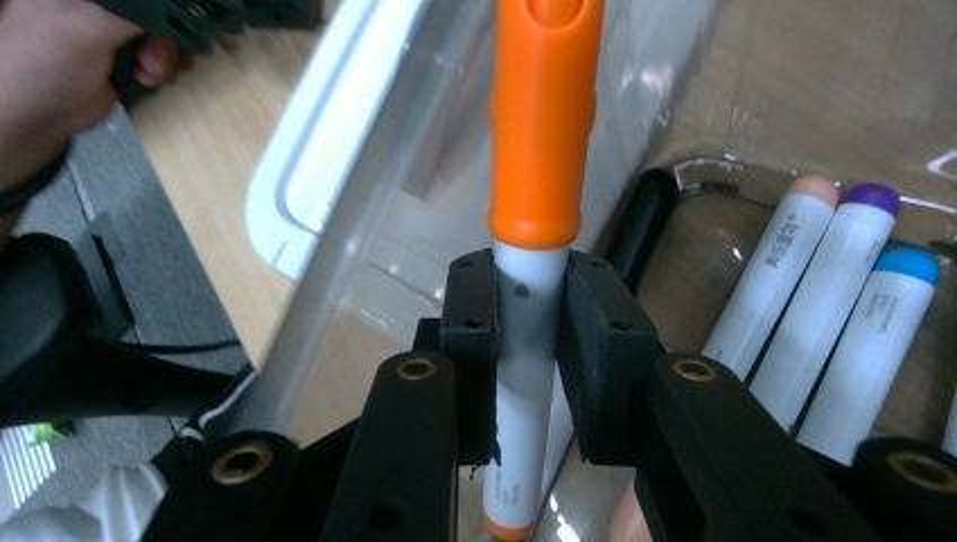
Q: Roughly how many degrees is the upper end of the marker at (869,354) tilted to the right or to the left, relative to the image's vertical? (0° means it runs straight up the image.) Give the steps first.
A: Ends: upper (918,249); lower (823,454)
Result: 25° right
